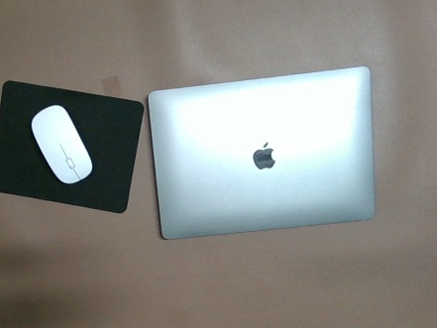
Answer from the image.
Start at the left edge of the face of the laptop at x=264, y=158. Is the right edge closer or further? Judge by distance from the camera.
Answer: further
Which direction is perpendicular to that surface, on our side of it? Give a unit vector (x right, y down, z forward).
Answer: (0.19, 0.00, -0.98)
